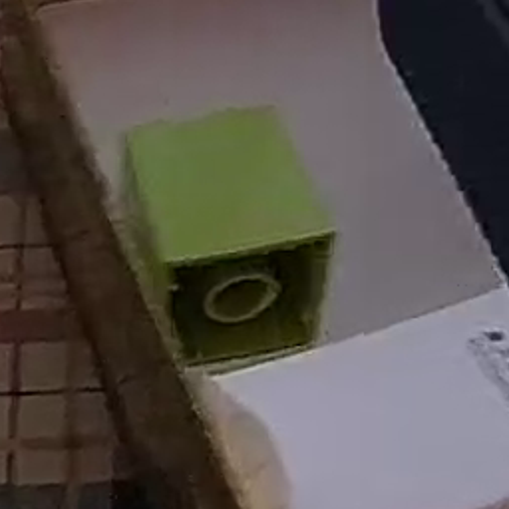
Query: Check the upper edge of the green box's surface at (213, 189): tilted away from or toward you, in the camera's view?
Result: Away.
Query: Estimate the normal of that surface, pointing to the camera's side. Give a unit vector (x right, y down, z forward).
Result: x=0.06, y=-0.67, z=-0.74
